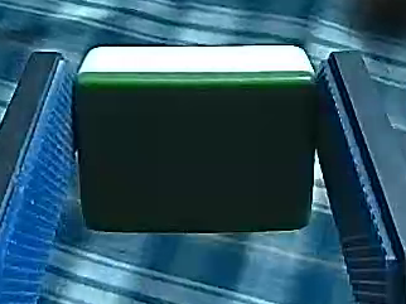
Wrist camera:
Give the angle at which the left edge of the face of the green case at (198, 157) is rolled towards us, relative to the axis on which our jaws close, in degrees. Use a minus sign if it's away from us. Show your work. Normal (right, down, forward): x=0.00, y=0.57, z=-0.82
Line between the fingertips: x=1.00, y=0.00, z=0.00
Result: 0
